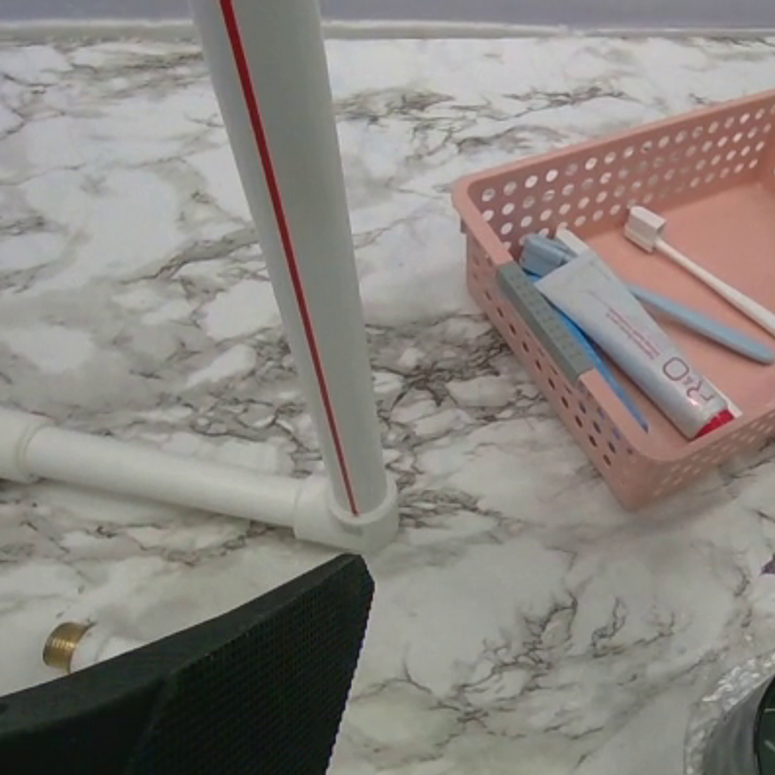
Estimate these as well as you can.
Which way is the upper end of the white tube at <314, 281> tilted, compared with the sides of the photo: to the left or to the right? Left
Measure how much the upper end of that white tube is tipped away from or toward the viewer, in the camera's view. Toward by 55°
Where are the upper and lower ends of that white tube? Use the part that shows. <253, 0> and <366, 516>
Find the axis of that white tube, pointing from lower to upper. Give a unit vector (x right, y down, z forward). [-0.05, -0.55, -0.83]
